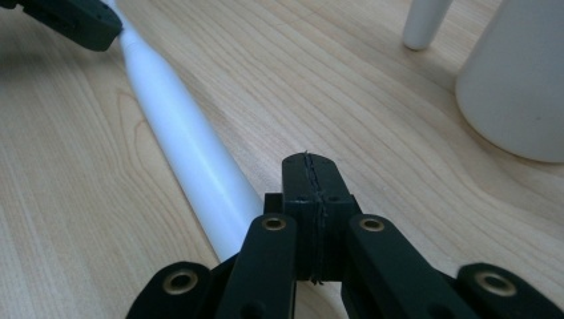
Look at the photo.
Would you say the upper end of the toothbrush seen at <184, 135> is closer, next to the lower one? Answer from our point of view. no
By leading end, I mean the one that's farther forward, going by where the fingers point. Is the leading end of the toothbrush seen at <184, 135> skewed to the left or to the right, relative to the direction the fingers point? left
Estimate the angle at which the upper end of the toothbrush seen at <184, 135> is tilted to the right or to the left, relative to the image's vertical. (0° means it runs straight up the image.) 30 degrees left
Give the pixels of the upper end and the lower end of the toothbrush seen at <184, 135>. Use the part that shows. <108, 0> and <247, 245>
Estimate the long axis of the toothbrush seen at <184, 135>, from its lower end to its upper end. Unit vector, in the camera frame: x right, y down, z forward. x=-0.54, y=-0.73, z=0.41
